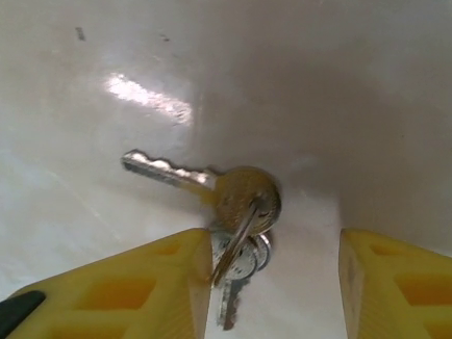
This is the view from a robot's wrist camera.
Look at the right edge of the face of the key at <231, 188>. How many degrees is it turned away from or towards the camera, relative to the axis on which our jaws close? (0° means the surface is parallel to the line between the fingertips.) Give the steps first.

Normal (right, down, forward): (-0.28, 0.45, -0.85)
Line between the fingertips: (0.99, 0.01, -0.11)
Result: towards by 11 deg

